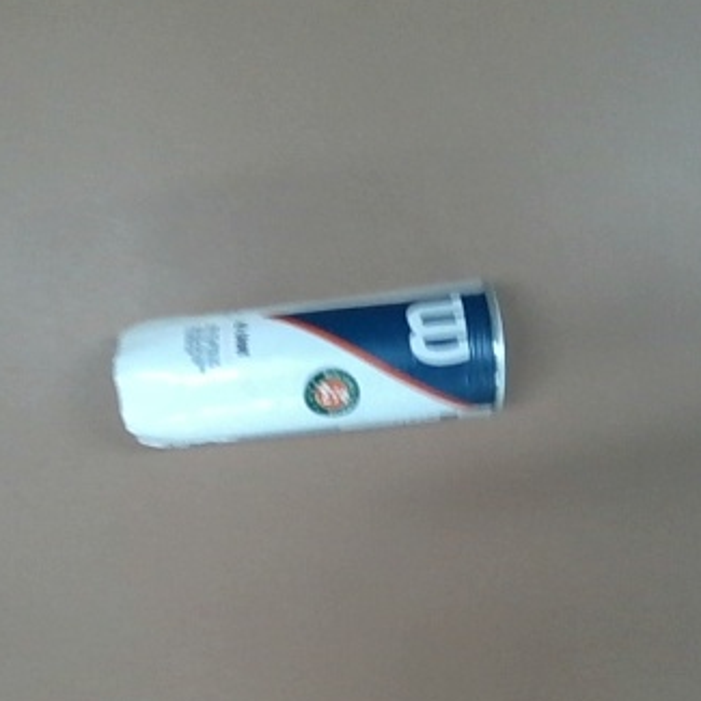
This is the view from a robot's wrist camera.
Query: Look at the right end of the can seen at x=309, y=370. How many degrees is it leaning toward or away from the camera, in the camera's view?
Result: 3° toward
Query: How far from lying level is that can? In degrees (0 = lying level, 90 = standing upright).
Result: 1°
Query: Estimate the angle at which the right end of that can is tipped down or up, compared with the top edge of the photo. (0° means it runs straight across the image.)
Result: 7° up
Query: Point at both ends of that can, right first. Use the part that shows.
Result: x=503, y=346 and x=117, y=394
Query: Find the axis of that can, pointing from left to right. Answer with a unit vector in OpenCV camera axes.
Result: x=0.99, y=-0.12, z=0.00
